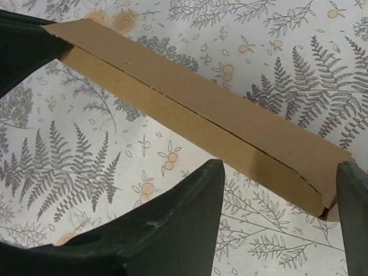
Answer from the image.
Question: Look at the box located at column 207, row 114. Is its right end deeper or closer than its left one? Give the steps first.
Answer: Ends: right column 347, row 193; left column 46, row 23
Axis, left to right (right, down, forward): (0.71, 0.45, -0.54)
Result: Closer.

